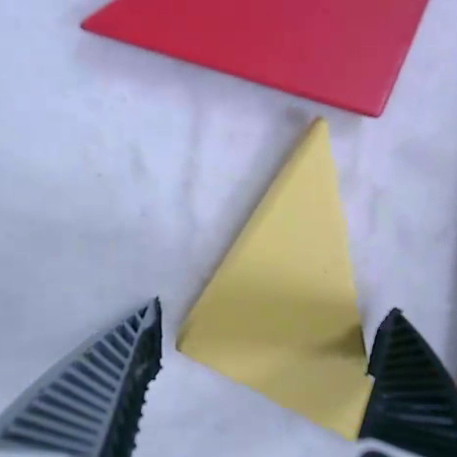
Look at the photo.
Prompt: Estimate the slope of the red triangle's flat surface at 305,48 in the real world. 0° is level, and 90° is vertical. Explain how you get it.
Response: Normal (right, down, forward): x=0.01, y=0.22, z=-0.97
Up: x=0.06, y=0.27, z=-0.96
Result: 3°

